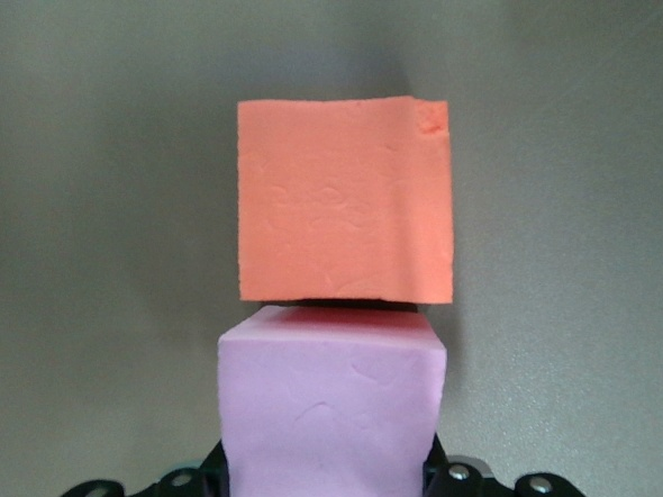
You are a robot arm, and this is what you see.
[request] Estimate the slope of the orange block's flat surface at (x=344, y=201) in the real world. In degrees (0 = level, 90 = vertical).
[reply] 2°
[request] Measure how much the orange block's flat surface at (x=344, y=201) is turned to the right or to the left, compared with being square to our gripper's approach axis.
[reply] 5° left
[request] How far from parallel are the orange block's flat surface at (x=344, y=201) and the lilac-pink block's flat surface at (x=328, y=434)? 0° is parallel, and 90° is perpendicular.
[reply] 5°
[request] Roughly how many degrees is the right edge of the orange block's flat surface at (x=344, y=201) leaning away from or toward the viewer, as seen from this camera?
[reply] 7° toward
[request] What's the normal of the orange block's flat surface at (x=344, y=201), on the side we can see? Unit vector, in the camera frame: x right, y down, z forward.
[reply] [-0.15, -0.04, -0.99]
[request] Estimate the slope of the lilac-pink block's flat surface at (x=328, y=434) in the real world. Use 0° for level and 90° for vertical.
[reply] 6°
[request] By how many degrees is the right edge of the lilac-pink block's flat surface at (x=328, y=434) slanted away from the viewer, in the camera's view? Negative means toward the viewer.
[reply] -6
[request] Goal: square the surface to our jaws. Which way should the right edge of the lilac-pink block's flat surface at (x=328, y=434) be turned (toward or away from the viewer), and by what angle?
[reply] turn it 2° away from the viewer
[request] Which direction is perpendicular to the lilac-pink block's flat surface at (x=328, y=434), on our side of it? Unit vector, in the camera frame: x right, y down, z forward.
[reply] [-0.10, 0.02, -0.99]
